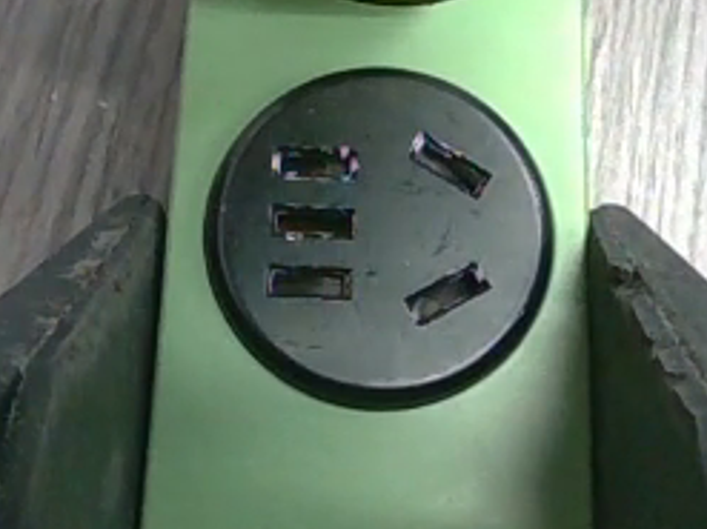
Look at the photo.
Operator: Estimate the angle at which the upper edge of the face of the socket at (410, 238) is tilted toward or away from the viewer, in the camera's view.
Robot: Away by 13°
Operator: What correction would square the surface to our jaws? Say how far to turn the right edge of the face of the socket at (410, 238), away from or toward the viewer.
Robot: Turn it toward the viewer by 6°
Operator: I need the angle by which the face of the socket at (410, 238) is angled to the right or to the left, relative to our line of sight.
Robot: Right by 8°
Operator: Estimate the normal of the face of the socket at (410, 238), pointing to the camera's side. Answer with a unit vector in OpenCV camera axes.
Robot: [0.08, -0.20, -0.98]
